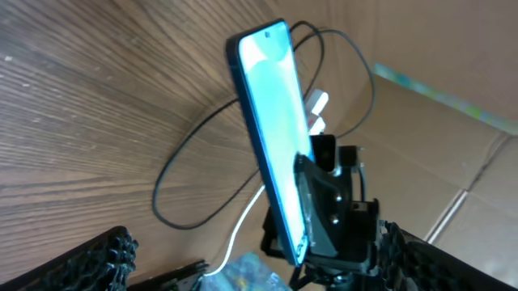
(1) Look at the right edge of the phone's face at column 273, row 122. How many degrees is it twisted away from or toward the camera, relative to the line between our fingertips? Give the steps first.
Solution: Normal (right, down, forward): [0.87, -0.01, -0.49]
Line between the fingertips: [1.00, 0.01, 0.00]
Result: 61° away
